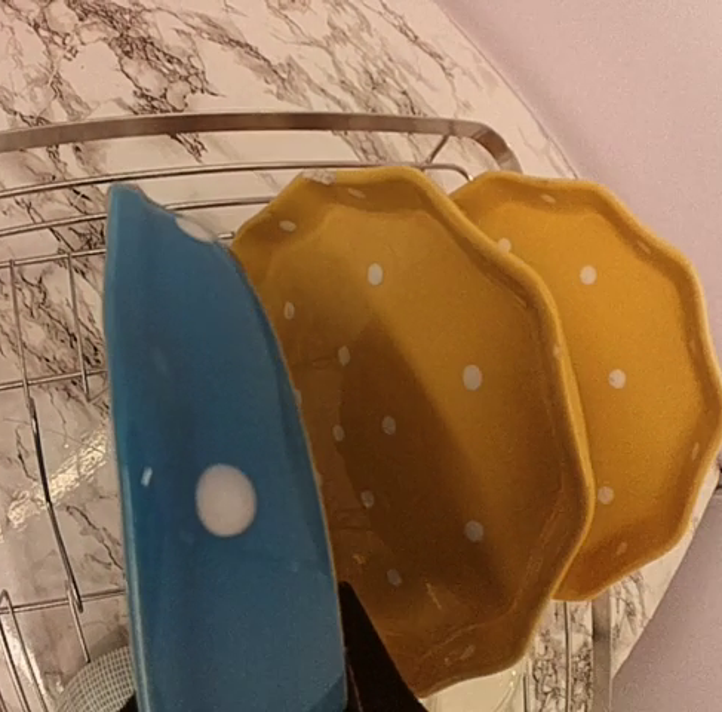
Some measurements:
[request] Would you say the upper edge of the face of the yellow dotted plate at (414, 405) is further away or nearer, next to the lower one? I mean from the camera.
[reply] Nearer.
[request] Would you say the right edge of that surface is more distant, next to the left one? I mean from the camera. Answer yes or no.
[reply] No.
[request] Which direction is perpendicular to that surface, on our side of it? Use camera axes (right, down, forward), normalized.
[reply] (-0.74, 0.13, -0.66)
